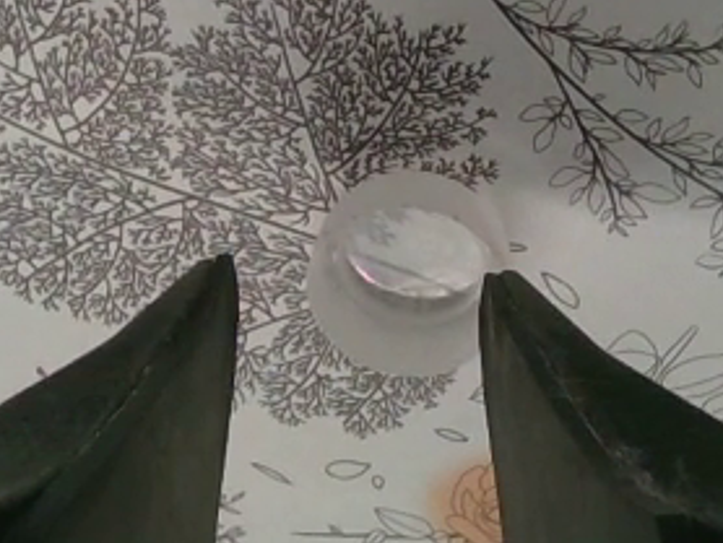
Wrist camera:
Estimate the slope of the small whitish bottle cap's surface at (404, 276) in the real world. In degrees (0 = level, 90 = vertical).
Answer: 0°
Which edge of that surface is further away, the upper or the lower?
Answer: lower
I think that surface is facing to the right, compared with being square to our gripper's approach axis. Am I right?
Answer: no
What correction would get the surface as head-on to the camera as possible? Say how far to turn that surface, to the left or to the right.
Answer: turn it 7° right
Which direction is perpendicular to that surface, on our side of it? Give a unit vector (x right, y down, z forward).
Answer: x=-0.14, y=0.53, z=-0.84
